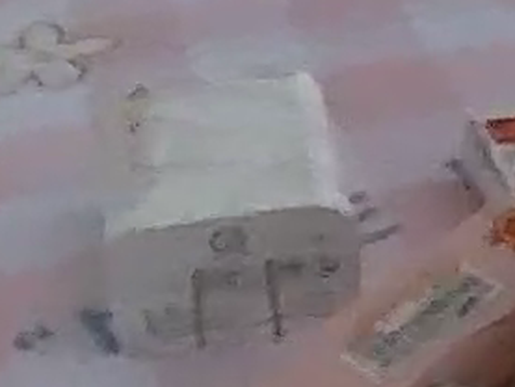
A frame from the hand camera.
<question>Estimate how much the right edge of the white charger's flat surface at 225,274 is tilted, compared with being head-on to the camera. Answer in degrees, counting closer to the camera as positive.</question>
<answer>0</answer>
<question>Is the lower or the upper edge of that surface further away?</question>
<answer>lower</answer>
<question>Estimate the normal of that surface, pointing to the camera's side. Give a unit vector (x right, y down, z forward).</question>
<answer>(0.02, 0.40, -0.92)</answer>
